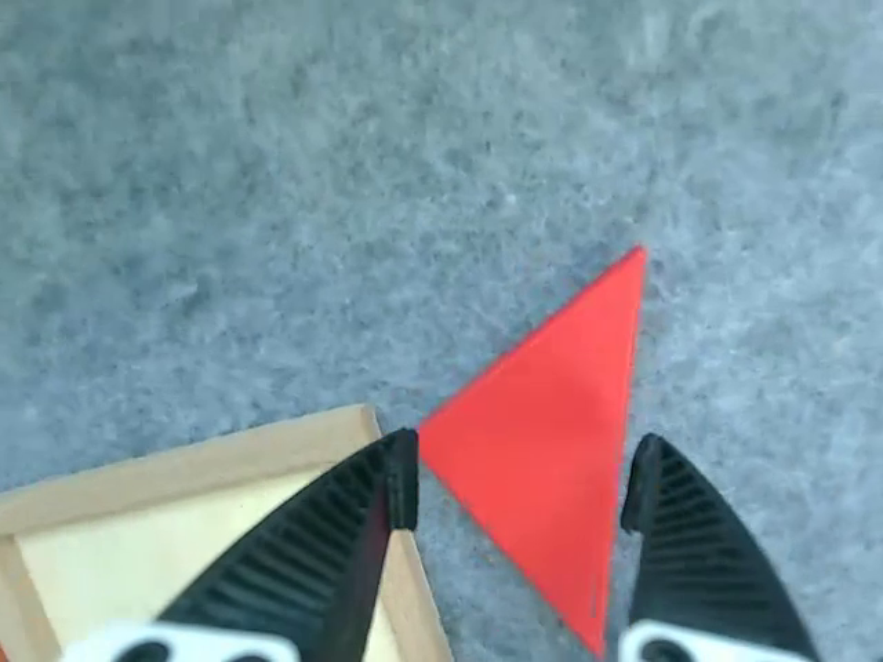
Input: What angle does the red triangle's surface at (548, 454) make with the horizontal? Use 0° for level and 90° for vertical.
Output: 1 degree
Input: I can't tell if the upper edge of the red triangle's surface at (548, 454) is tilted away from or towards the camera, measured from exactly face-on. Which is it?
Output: towards the camera
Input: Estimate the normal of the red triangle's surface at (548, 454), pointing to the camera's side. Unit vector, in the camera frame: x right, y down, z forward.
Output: x=-0.19, y=0.17, z=-0.97
